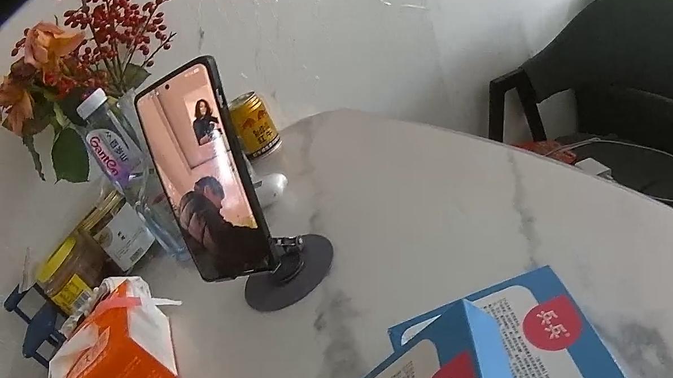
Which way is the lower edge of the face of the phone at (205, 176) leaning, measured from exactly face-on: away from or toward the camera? Away
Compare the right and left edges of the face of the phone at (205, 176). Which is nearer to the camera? Right
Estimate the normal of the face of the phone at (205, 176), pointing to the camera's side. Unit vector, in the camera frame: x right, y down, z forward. (-0.30, 0.32, -0.90)
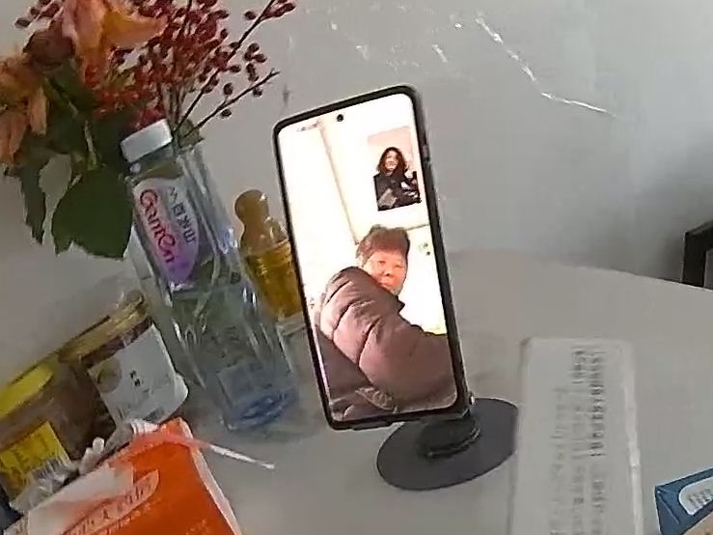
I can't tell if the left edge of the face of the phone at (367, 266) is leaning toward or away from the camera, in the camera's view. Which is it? Away
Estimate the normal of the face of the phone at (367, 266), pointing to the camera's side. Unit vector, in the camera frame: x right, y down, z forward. (-0.36, 0.09, -0.93)
